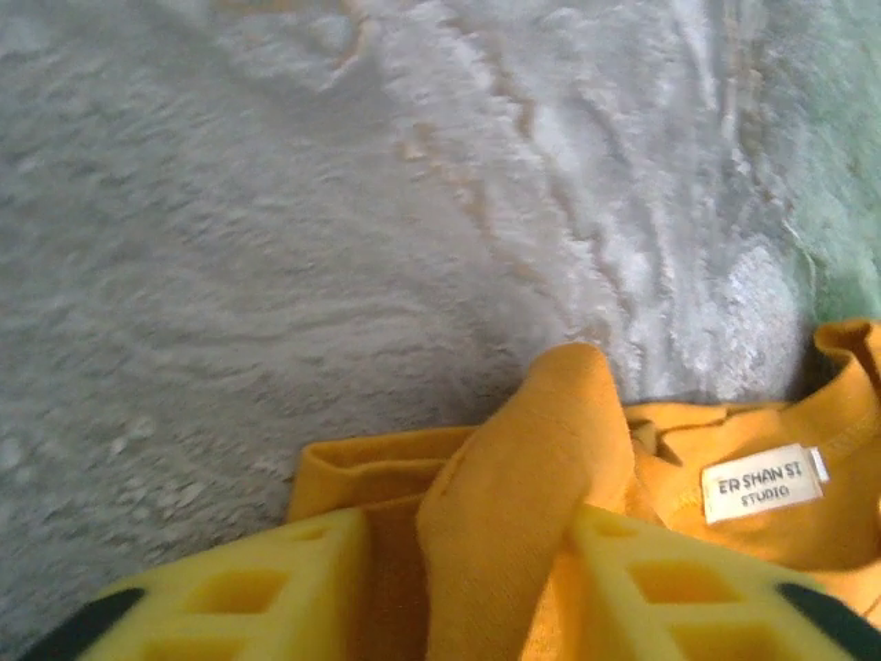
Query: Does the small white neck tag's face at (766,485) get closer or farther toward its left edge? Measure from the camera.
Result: Closer.
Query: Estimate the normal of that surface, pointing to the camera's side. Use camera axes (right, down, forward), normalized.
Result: [0.28, -0.08, -0.96]
